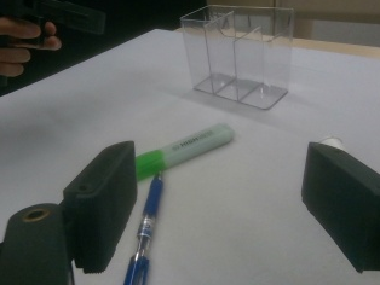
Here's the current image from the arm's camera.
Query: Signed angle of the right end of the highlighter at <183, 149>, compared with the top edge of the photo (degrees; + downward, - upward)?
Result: -23
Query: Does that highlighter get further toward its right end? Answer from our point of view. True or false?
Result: True.
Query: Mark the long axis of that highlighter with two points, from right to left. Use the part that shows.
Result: <232, 129> and <133, 170>
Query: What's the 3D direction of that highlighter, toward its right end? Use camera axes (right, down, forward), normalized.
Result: [0.90, -0.38, 0.22]
